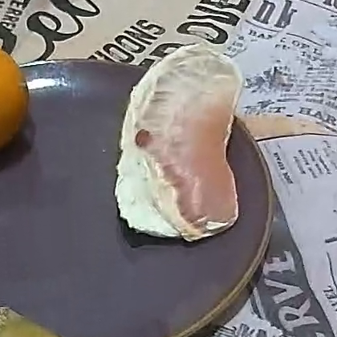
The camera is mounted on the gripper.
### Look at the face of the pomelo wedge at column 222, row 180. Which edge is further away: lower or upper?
The upper edge

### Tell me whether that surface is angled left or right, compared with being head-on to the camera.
Right

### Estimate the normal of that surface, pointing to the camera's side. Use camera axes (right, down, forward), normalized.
[0.10, -0.57, -0.81]

